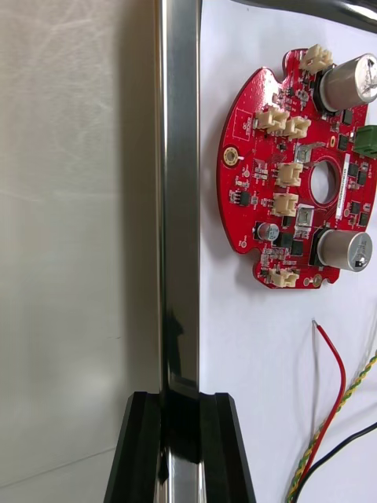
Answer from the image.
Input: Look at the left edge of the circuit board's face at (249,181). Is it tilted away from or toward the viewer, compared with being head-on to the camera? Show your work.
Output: Normal (right, down, forward): [0.44, 0.14, -0.89]
Result: toward
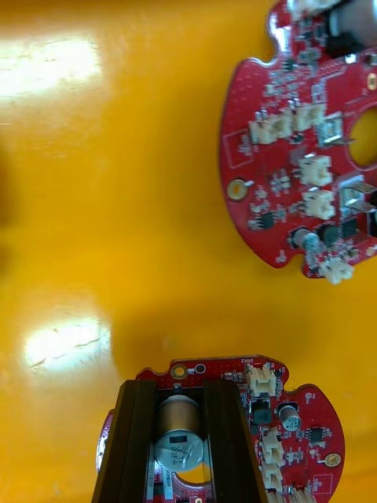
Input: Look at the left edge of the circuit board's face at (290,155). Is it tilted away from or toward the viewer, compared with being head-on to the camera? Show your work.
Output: Normal (right, down, forward): [0.30, 0.36, -0.88]
Result: toward
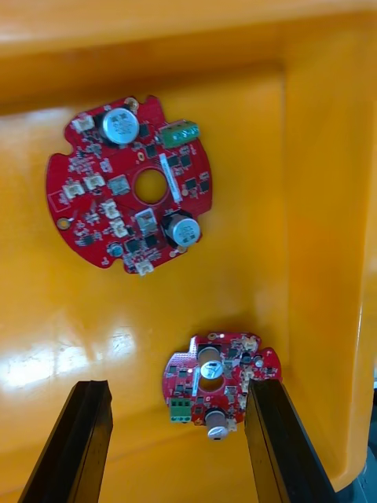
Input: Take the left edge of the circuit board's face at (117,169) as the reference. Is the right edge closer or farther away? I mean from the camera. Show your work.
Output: Normal (right, down, forward): [0.40, 0.30, -0.86]
Result: farther away
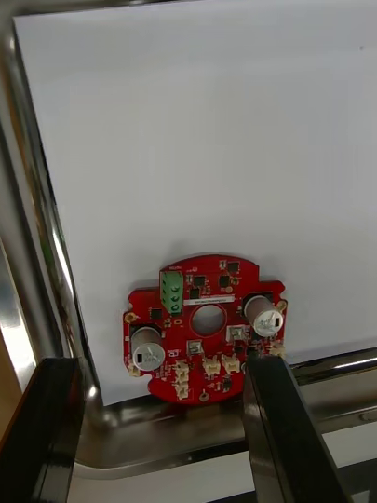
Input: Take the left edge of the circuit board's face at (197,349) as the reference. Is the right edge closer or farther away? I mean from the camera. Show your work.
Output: Normal (right, down, forward): [0.23, 0.35, -0.91]
Result: farther away
